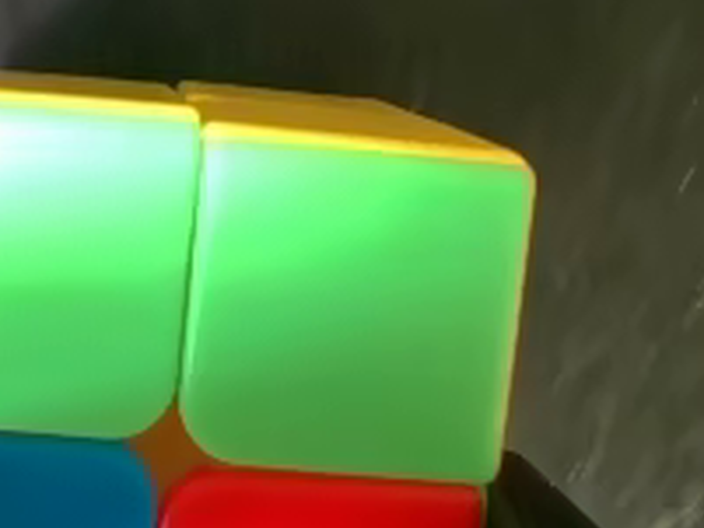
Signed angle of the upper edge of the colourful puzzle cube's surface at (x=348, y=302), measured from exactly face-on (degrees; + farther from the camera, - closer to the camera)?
-8

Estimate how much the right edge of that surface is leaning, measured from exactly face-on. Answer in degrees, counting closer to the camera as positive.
-14

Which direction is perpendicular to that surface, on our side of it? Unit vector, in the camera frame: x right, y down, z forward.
x=0.25, y=0.11, z=-0.96

